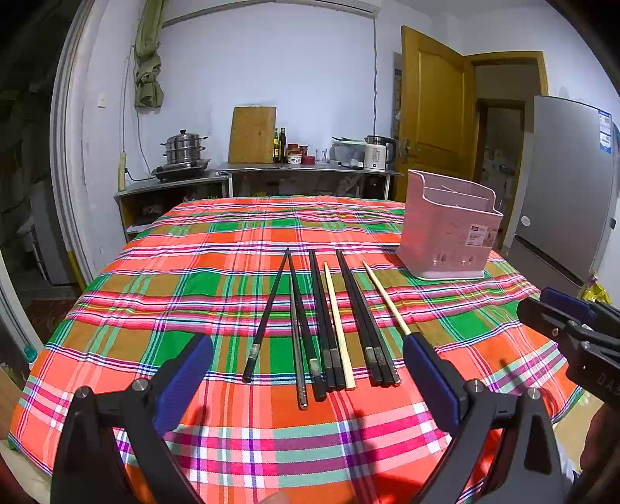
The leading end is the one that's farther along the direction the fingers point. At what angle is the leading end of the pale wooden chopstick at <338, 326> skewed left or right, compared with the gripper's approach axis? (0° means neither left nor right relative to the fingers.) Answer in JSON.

{"direction": "left", "degrees": 2}

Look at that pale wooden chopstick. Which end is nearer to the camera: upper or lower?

Lower.

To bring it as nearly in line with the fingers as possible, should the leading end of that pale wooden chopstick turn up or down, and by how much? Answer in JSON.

{"turn": "down", "degrees": 15}

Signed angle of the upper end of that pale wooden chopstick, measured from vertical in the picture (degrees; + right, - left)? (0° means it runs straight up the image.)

-12

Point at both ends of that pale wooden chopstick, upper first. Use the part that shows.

<325, 262> and <351, 389>

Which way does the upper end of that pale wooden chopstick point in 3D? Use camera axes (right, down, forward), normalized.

[-0.05, -0.45, 0.89]

